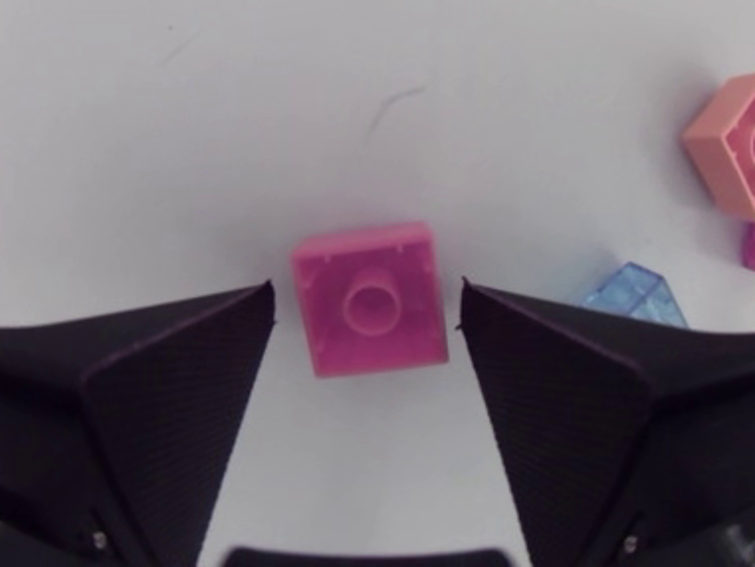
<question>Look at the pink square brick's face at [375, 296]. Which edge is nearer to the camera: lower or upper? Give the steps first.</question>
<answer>Normal (right, down, forward): [-0.04, 0.31, -0.95]
Result: upper</answer>
